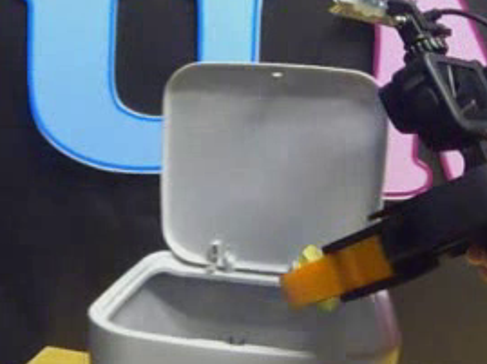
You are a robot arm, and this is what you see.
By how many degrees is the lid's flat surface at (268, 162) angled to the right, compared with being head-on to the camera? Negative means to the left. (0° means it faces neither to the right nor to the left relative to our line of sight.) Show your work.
Normal (right, down, forward): x=-0.05, y=0.23, z=-0.97
Result: 0
